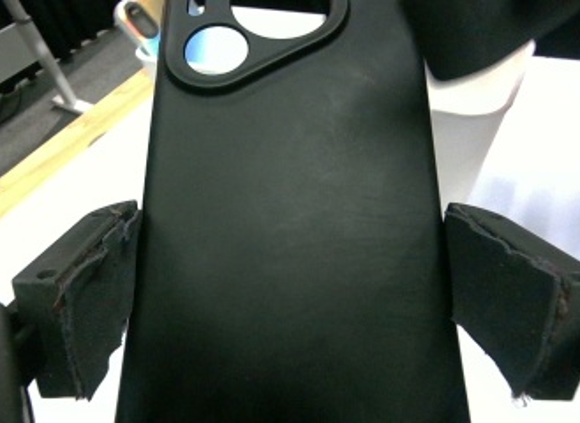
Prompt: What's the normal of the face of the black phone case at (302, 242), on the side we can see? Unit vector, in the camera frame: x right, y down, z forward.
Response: [0.13, -0.28, -0.95]

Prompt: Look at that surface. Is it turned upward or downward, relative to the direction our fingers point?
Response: upward

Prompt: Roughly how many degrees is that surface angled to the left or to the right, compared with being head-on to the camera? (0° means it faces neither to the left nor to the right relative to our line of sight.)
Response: to the right by 9°

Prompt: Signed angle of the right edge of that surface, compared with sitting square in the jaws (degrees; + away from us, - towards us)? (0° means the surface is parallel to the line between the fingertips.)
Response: 2

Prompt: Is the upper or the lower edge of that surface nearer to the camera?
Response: the lower edge

